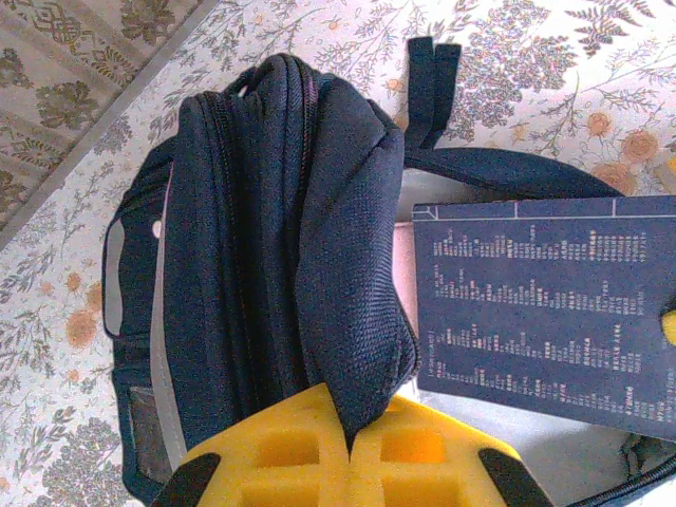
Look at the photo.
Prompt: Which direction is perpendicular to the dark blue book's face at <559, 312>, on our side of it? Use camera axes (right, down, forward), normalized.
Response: [-0.55, 0.12, -0.83]

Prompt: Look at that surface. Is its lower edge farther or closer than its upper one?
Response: Farther

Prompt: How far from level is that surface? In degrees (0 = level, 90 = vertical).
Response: 25 degrees

